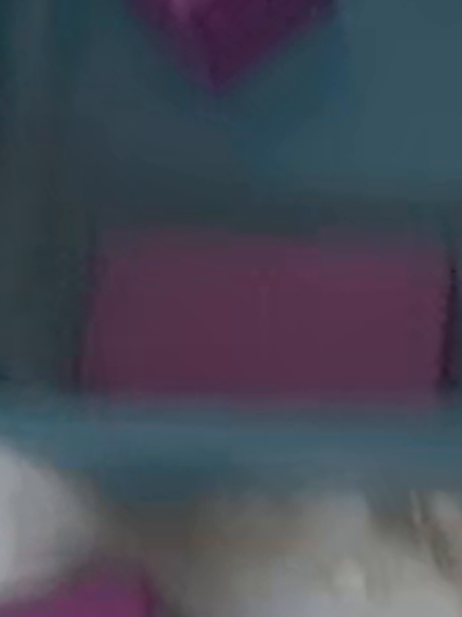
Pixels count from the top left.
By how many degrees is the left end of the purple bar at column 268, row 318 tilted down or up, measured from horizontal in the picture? up by 2 deg
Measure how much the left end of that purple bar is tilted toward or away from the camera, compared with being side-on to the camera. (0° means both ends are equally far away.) away by 11 deg
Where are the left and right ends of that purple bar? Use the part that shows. column 81, row 313 and column 452, row 324
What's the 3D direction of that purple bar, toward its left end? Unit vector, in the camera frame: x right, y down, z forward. (-0.98, -0.02, 0.20)
